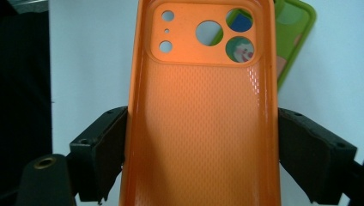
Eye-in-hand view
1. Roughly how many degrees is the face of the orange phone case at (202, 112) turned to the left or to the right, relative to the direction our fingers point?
1° to the left
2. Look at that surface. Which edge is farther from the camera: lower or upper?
the upper edge
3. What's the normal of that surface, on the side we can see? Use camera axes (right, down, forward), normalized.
(0.00, -0.22, -0.98)
